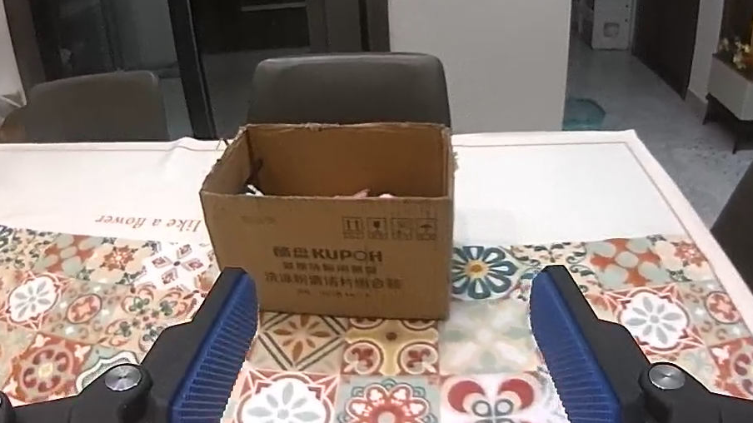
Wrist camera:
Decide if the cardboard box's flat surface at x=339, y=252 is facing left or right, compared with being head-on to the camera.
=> Left
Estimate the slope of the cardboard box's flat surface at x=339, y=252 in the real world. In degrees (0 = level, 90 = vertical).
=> 89 deg
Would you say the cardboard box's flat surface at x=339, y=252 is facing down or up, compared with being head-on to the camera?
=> Down
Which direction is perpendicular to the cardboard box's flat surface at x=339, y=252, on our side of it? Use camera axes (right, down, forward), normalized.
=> [-0.12, 0.58, -0.80]
